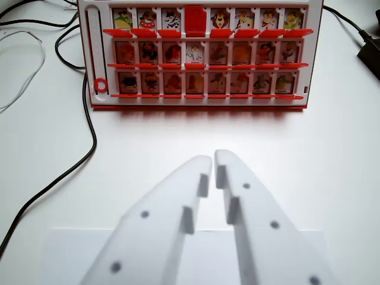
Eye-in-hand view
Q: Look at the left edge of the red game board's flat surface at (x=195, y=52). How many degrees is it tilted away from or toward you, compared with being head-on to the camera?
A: 1° toward
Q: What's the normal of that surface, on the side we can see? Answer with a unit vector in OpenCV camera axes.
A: x=0.00, y=0.30, z=-0.95
